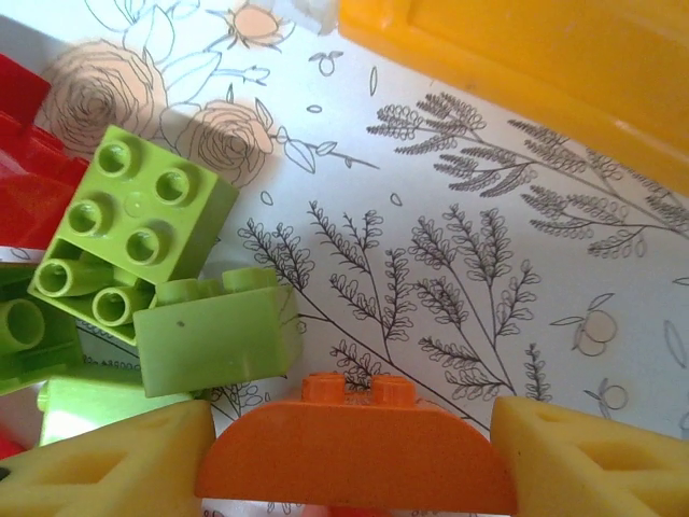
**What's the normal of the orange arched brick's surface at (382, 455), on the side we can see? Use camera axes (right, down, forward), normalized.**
[0.01, -0.27, -0.96]

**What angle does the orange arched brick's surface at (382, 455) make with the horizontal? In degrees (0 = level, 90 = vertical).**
13 deg

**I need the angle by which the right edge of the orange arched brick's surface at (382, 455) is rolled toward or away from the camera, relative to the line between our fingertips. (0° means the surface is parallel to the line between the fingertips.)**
Away from the camera by 1 deg

